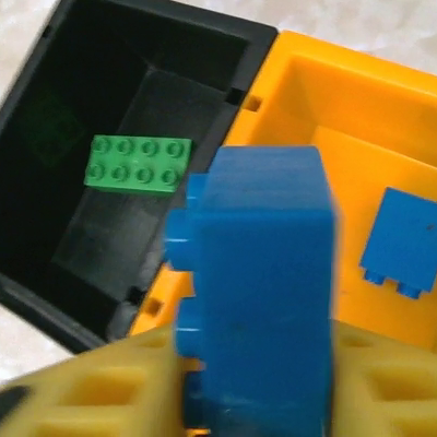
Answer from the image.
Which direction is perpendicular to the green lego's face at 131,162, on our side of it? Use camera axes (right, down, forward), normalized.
x=-0.33, y=-0.14, z=-0.93
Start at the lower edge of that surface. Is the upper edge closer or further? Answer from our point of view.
Further.
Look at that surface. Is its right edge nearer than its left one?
Yes.
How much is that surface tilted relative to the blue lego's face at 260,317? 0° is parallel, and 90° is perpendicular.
34 degrees.
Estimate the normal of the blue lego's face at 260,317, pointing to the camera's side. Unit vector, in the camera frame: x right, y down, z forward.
x=-0.12, y=0.41, z=-0.91
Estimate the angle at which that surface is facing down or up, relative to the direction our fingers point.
7 degrees up.
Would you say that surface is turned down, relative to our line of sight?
Yes.
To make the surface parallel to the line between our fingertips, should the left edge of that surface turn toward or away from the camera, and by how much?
Turn it 3 degrees toward the camera.
